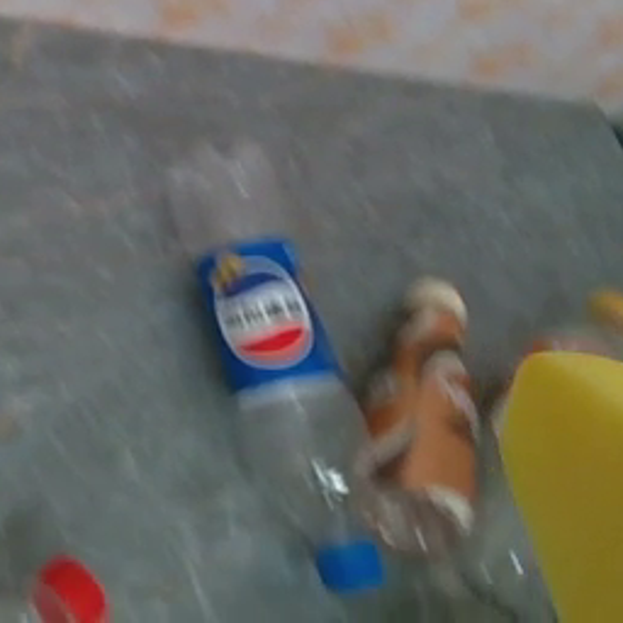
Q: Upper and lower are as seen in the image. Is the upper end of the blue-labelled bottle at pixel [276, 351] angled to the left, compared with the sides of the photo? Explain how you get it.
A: Ends: upper [213, 143]; lower [349, 594]
Result: Yep
